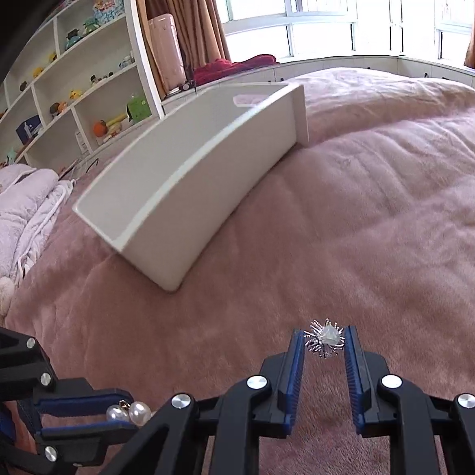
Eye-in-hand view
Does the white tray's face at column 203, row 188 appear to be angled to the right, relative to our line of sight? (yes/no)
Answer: yes
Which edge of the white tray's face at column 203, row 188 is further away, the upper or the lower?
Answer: the lower edge
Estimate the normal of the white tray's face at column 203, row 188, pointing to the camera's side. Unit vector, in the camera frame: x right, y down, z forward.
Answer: x=0.80, y=0.37, z=-0.47
